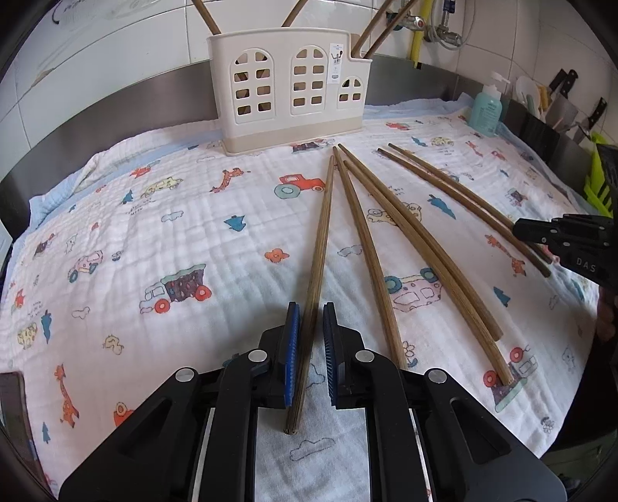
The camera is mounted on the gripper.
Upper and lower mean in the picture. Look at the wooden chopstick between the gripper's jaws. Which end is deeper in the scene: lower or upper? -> upper
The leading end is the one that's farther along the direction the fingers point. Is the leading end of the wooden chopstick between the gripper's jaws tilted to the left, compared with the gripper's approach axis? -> no
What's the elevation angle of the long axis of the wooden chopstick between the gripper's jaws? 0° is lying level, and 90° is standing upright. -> 1°
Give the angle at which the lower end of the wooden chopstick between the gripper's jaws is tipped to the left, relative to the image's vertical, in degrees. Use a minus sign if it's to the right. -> 8
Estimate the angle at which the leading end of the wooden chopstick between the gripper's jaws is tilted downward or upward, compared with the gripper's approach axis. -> up by 36°
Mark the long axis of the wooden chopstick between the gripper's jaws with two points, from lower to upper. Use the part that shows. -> column 291, row 434 and column 332, row 155
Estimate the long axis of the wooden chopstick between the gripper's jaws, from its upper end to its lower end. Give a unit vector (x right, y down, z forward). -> [-0.14, 0.77, -0.62]
